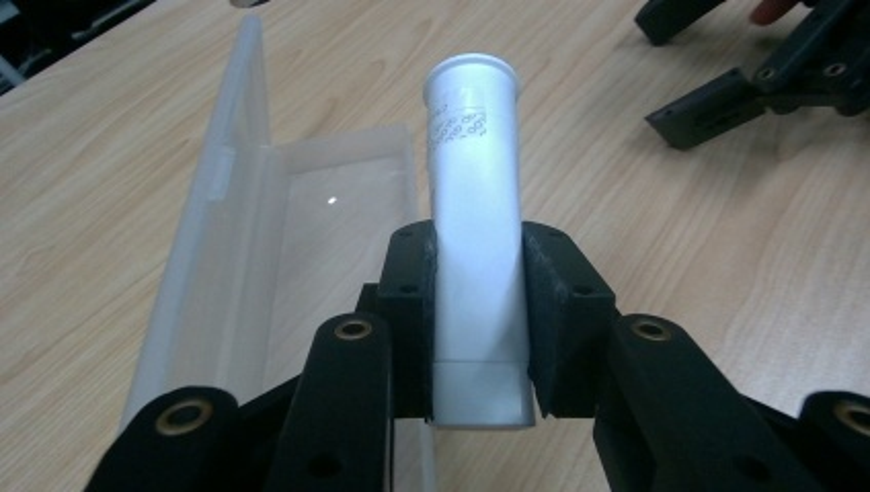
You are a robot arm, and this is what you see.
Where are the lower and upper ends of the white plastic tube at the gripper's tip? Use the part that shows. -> (479, 427) and (472, 54)
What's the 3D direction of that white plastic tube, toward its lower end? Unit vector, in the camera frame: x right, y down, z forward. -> (-0.01, 0.95, -0.32)
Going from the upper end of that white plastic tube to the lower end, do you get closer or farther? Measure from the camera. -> closer
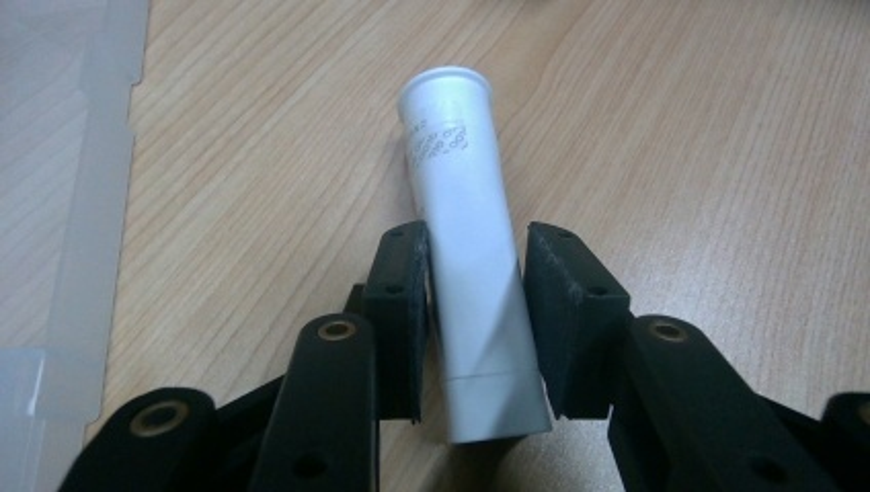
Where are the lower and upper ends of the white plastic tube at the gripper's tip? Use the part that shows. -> (505, 437) and (435, 68)
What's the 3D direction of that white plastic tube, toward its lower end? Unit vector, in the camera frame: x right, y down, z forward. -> (0.16, 0.95, -0.26)
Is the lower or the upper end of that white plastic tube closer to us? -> the lower end
